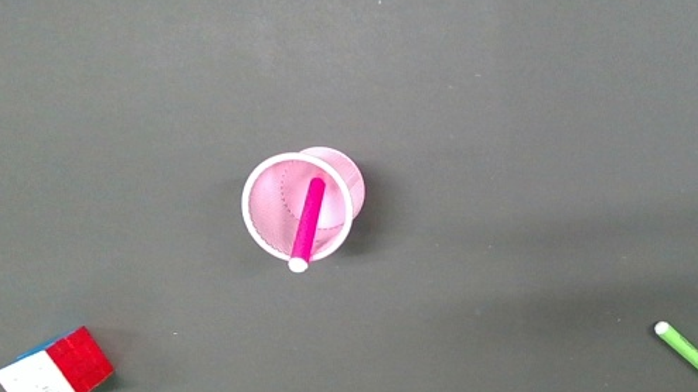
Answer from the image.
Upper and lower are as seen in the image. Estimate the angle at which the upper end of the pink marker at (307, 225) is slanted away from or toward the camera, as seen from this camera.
Away from the camera by 41 deg.
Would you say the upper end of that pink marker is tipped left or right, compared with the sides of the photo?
Right.
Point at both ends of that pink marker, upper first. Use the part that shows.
(319, 178) and (296, 272)
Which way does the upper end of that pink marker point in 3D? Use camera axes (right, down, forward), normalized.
(0.14, -0.70, 0.71)
